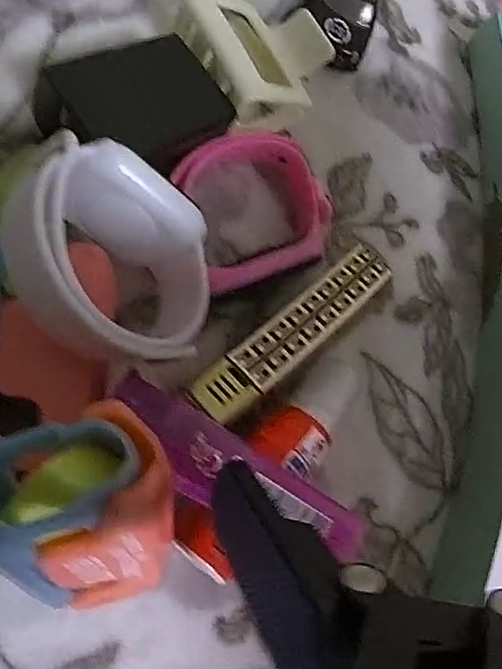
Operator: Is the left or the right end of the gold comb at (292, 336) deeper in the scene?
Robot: the right end
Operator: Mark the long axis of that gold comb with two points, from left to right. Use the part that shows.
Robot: (200, 416) and (378, 252)
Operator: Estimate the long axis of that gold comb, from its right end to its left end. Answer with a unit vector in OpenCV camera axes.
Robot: (-0.69, 0.58, -0.44)
